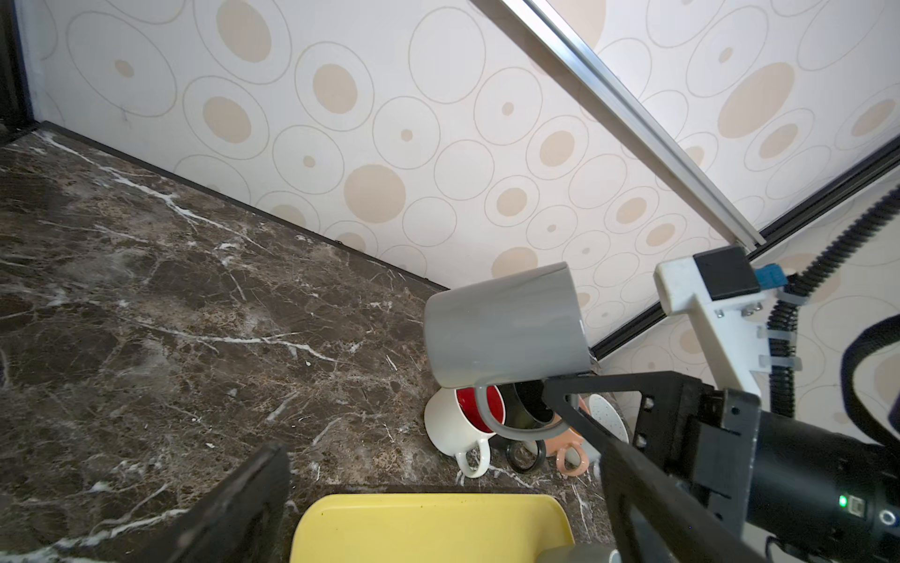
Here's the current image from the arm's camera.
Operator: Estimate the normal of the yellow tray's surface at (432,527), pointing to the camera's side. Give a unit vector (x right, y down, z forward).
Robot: (0.57, -0.61, -0.55)
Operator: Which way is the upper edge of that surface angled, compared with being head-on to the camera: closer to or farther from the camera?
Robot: farther
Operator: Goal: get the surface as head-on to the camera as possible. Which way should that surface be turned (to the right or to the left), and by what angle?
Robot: turn it 33 degrees left
